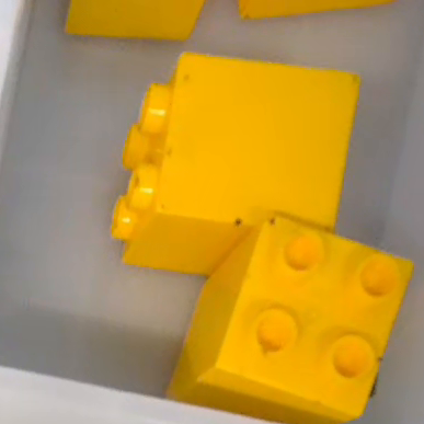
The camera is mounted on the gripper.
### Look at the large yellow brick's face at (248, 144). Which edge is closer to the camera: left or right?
the left edge

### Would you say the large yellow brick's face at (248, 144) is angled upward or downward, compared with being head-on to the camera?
upward

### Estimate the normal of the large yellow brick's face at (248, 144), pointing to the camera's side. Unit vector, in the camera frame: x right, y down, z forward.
[0.31, -0.43, -0.85]

